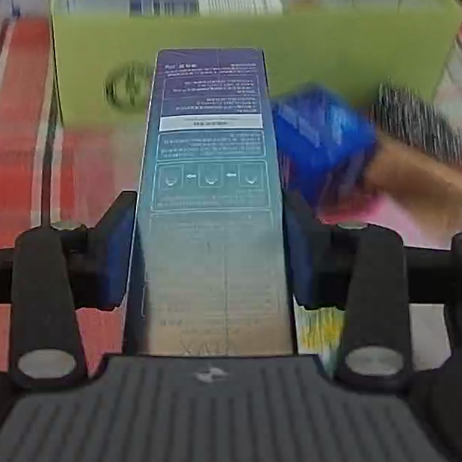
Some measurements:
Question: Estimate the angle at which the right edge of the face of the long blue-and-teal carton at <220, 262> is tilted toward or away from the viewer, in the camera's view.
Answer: toward by 2°

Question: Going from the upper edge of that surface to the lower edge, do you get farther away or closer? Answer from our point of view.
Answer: closer

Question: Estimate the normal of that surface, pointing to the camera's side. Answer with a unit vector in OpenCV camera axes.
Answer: [-0.02, -0.52, -0.86]

